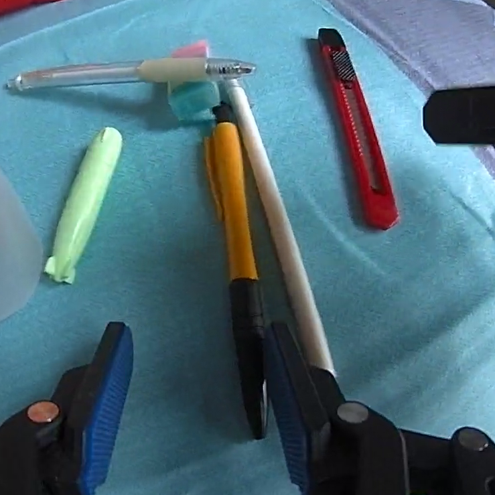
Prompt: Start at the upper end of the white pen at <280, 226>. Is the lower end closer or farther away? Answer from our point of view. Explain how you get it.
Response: Ends: lower <322, 375>; upper <231, 80>
Axis, upper to lower (right, down, forward): [0.23, 0.89, -0.39]
Result: Closer.

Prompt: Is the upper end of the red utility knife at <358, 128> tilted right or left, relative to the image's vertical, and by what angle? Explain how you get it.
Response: Ends: upper <324, 28>; lower <384, 230>
Result: Left by 17°.

